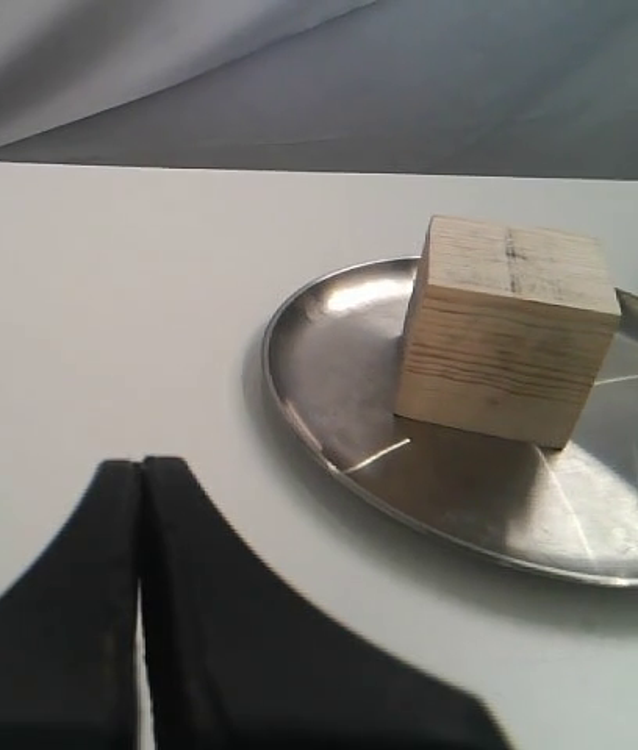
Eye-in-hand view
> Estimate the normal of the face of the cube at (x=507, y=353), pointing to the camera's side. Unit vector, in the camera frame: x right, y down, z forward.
(-0.14, 0.55, -0.83)
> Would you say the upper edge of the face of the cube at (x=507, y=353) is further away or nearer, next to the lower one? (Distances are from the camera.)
nearer
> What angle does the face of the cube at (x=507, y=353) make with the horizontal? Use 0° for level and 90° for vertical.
88 deg
